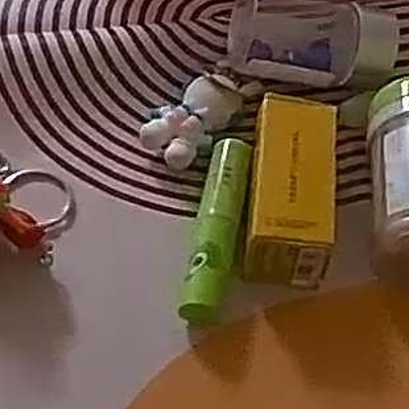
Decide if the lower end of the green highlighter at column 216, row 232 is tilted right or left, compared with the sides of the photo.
Left
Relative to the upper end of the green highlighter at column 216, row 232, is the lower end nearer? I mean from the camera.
Yep
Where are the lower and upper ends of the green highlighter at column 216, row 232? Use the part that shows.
column 197, row 325 and column 234, row 138
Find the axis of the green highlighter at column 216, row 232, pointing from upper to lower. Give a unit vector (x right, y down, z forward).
(-0.17, 0.79, -0.59)
